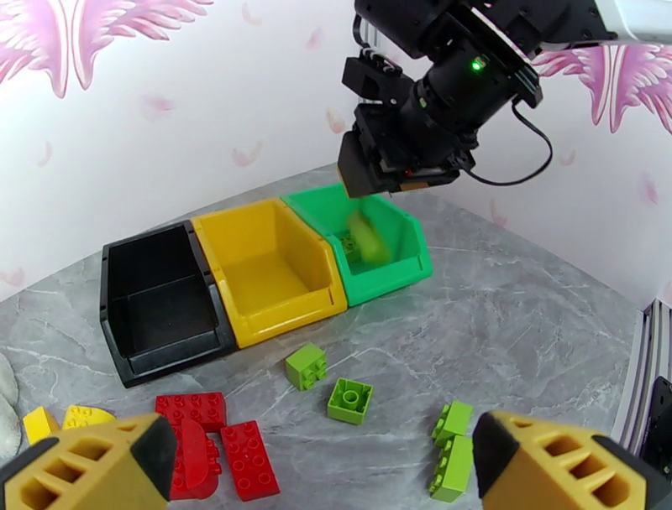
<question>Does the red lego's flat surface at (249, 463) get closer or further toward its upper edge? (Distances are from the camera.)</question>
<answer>Further</answer>
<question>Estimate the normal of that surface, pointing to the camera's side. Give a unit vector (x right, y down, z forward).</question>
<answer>(0.01, -0.82, -0.57)</answer>
